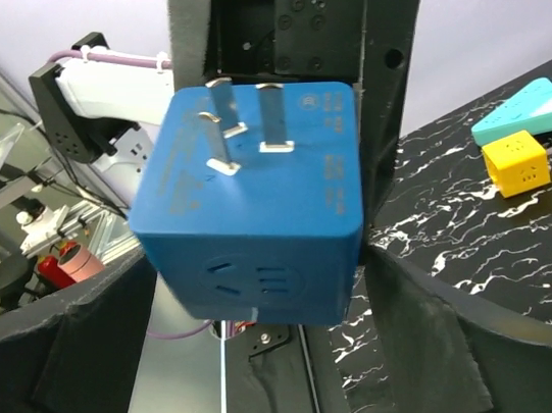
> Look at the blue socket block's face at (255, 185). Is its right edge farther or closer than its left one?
closer
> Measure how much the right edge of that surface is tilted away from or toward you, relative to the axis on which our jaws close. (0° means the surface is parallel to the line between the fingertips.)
5° toward
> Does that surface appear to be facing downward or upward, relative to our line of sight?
up
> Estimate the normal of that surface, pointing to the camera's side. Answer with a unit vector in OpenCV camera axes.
[-0.07, -0.60, -0.80]
